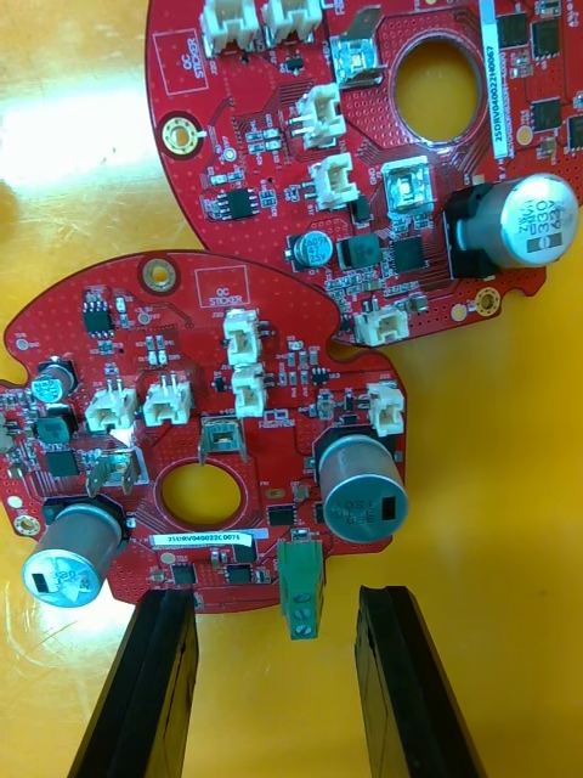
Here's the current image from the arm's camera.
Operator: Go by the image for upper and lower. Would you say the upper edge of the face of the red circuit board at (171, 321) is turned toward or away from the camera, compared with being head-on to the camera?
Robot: Toward the camera
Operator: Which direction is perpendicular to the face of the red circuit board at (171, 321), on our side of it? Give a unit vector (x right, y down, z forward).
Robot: (0.04, 0.41, -0.91)
